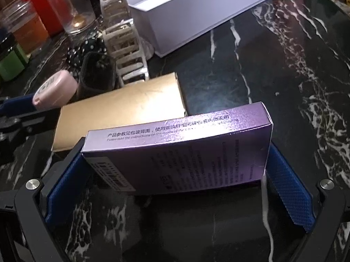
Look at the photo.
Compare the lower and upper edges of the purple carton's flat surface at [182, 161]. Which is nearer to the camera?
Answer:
the upper edge
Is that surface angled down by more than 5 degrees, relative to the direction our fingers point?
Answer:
yes
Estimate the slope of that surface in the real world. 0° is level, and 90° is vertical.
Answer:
83 degrees
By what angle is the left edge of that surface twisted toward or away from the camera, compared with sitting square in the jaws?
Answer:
2 degrees toward the camera
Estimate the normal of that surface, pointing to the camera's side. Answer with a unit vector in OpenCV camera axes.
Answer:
[0.01, 0.74, -0.67]
